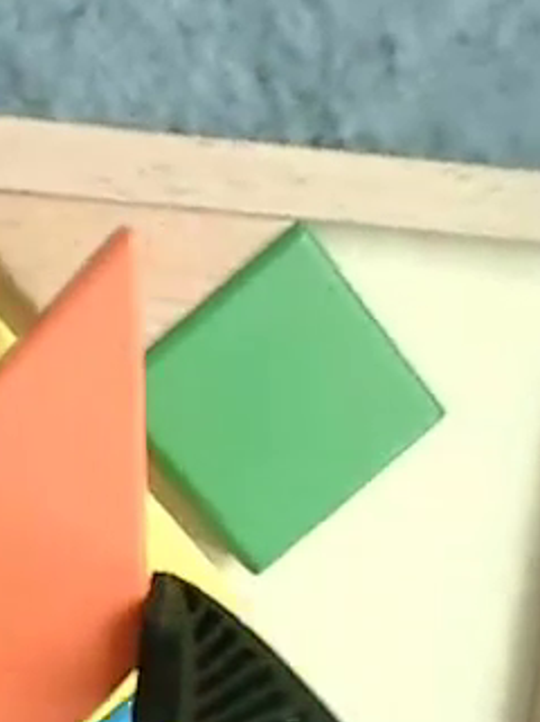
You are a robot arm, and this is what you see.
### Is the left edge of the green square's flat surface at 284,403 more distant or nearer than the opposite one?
Nearer

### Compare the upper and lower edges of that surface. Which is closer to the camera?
The upper edge

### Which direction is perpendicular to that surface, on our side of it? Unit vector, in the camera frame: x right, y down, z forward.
x=0.35, y=0.09, z=-0.93

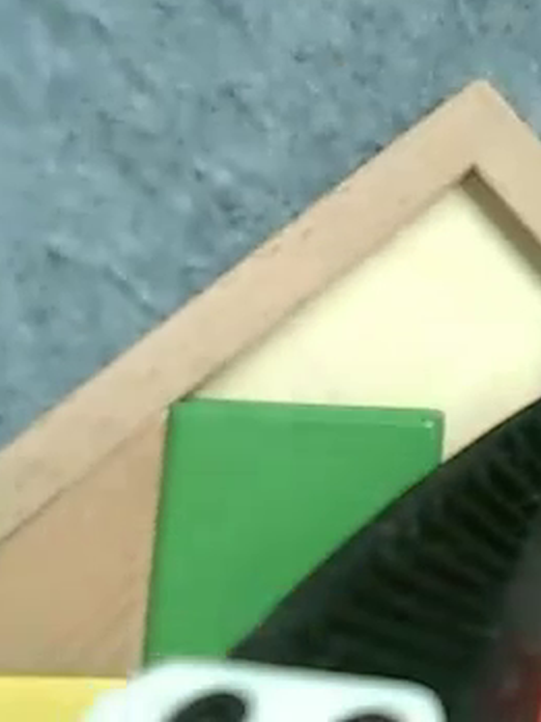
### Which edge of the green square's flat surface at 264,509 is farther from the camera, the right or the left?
The left edge

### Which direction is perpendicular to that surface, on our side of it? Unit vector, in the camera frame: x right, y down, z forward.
x=-0.25, y=0.04, z=-0.97

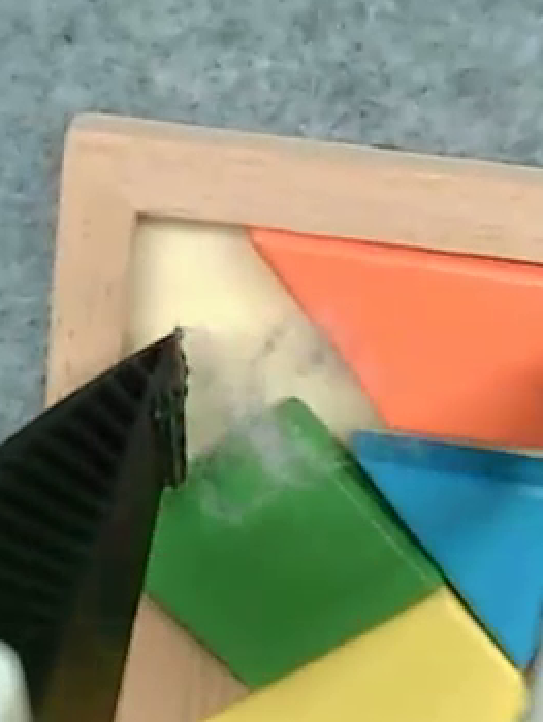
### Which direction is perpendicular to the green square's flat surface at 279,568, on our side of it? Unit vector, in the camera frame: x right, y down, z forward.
x=0.00, y=0.49, z=-0.87

